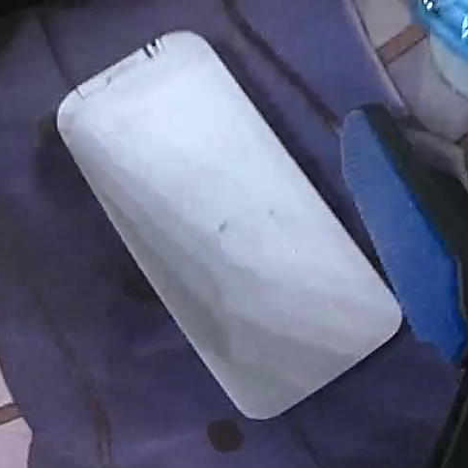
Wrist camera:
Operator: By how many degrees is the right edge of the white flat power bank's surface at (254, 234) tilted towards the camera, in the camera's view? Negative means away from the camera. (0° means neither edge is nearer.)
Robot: 3
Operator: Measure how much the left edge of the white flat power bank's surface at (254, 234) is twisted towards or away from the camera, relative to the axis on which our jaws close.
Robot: 12 degrees away
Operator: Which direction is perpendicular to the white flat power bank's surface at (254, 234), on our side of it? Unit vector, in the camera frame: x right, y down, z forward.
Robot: x=-0.08, y=0.03, z=-1.00
